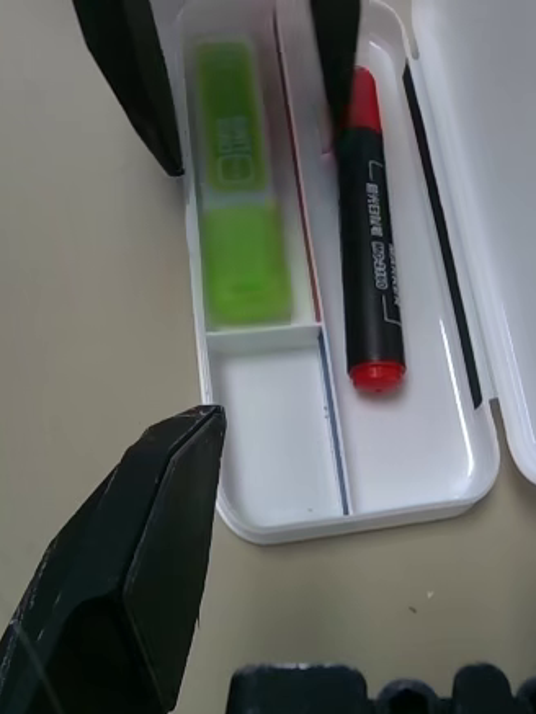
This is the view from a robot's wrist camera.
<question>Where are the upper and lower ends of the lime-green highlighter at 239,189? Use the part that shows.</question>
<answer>224,38 and 253,323</answer>
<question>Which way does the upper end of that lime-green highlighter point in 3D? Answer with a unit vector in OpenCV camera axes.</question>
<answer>(-0.10, -0.93, 0.34)</answer>
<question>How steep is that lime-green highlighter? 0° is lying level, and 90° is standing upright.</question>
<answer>1 degree</answer>
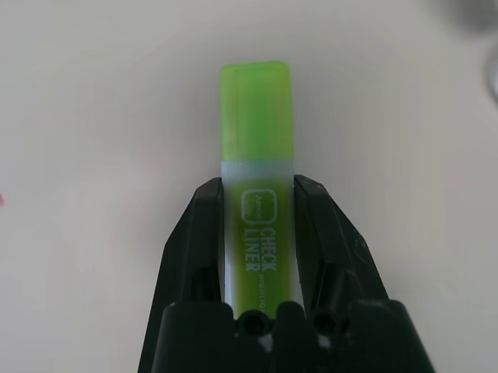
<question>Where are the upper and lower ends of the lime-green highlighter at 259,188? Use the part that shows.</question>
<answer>253,62 and 265,317</answer>
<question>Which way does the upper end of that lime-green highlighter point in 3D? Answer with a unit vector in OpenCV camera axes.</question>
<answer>(-0.04, -1.00, 0.04)</answer>
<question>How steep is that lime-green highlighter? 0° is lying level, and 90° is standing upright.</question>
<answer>1 degree</answer>
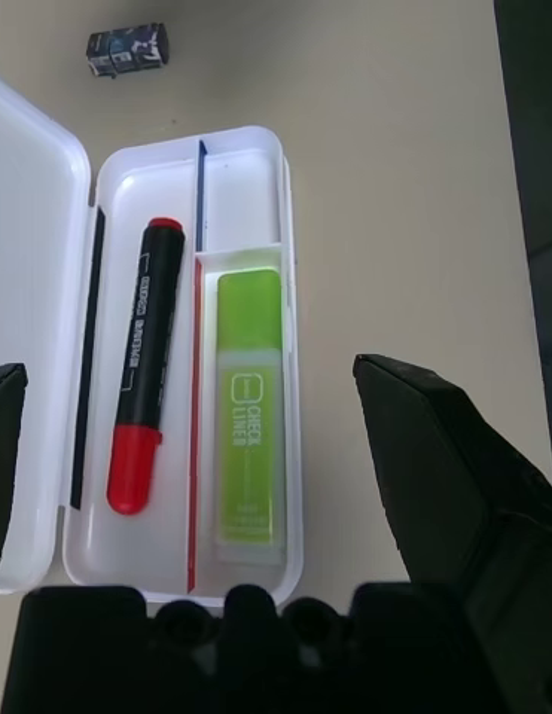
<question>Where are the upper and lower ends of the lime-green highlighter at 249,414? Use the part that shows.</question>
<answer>249,270 and 249,564</answer>
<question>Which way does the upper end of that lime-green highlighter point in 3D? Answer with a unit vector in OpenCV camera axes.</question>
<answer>(-0.01, -0.95, 0.32)</answer>
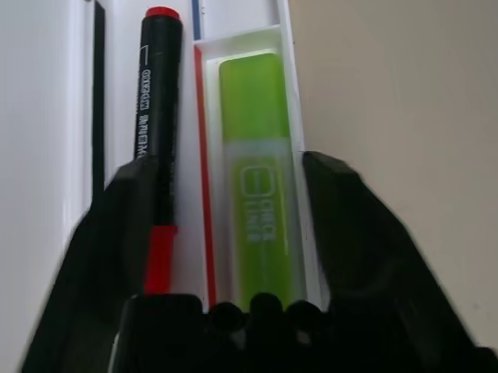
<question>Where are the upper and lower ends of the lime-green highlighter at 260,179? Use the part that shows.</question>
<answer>251,55 and 270,308</answer>
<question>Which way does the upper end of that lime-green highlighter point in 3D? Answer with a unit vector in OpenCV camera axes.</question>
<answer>(-0.06, -0.99, 0.09)</answer>
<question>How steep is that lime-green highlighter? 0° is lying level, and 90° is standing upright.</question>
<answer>1 degree</answer>
